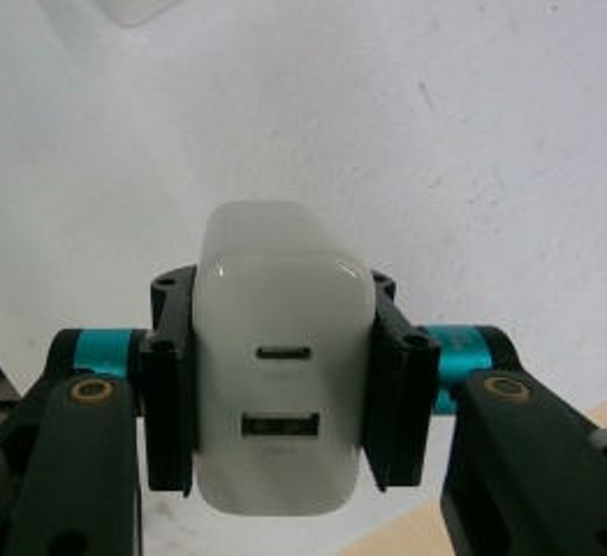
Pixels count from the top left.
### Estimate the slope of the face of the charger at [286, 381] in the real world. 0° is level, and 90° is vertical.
9 deg.

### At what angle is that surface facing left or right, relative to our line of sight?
Right by 8 deg.

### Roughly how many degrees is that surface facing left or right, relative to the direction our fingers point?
0 deg.

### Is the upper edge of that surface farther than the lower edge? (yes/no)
No.

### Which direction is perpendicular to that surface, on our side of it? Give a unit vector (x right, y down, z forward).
(0.17, 0.30, -0.94)

